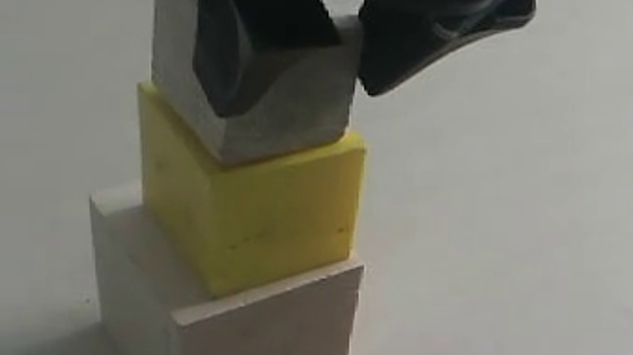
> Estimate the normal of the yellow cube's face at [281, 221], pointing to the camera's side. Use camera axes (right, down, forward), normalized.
x=0.45, y=0.60, z=-0.66
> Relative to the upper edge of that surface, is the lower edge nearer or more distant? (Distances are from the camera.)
more distant
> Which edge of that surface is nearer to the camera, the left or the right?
the left edge
